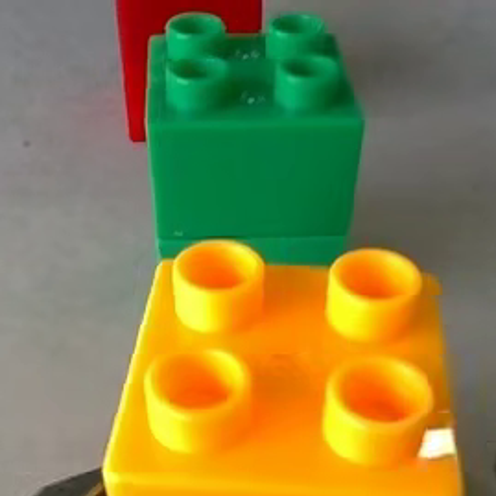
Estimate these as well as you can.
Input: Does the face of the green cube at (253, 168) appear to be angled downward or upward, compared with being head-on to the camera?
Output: Down.
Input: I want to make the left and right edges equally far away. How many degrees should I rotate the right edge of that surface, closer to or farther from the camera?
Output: Turn it 6 degrees closer to the camera.
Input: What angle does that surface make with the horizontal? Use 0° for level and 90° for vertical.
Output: 85 degrees.
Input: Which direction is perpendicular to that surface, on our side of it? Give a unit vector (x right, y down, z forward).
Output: [0.08, 0.51, -0.86]
